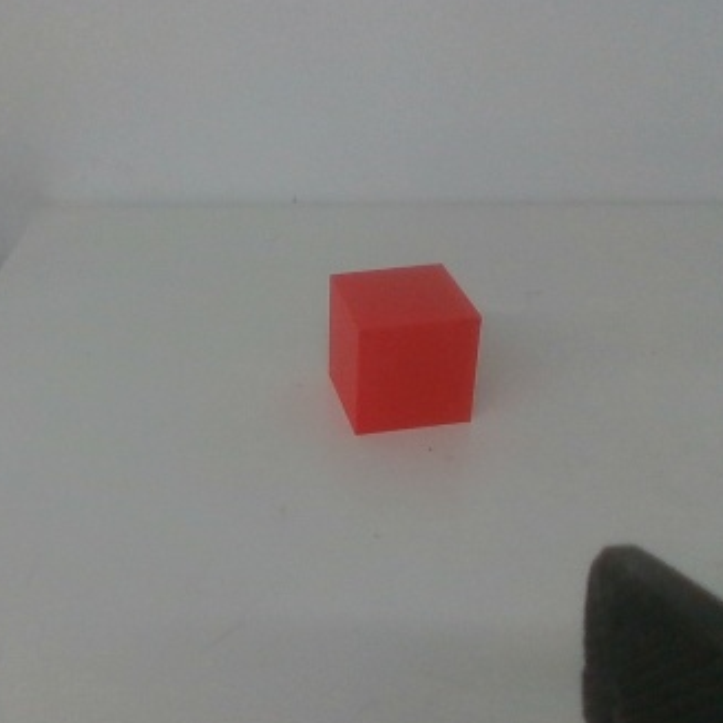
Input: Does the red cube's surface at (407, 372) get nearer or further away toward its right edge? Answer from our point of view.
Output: further away
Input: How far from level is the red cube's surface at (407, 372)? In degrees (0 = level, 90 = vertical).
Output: 87 degrees
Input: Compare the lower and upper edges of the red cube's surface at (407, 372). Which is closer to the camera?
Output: the upper edge
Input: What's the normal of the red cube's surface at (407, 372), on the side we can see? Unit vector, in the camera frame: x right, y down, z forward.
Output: x=0.22, y=0.53, z=-0.82
